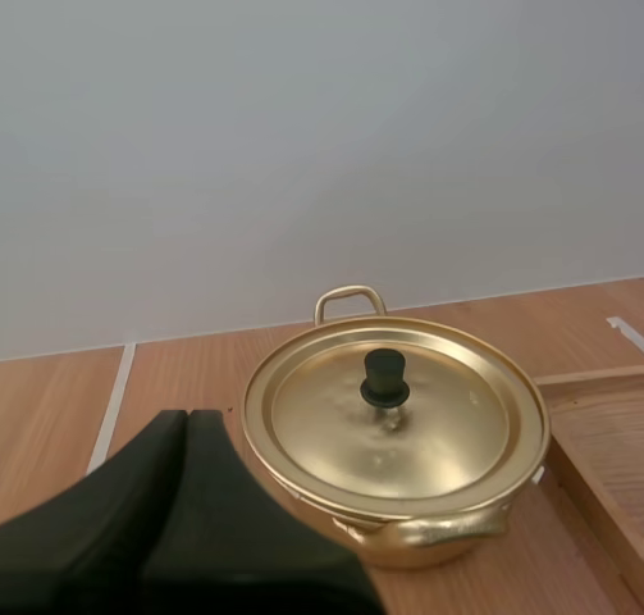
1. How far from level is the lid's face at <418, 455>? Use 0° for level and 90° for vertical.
2°
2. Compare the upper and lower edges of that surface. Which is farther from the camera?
Upper
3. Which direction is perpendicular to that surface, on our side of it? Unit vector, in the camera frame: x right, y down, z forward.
x=-0.07, y=-0.86, z=-0.50
